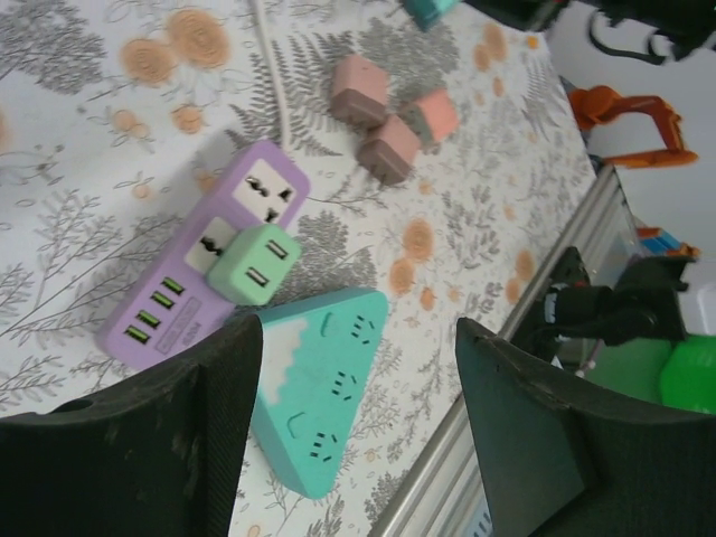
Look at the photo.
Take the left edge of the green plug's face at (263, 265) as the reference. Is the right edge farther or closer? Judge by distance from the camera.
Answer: farther
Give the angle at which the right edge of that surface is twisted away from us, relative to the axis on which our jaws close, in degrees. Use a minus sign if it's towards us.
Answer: 36
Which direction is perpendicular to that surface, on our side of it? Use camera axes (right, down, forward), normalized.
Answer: (0.58, -0.03, -0.81)
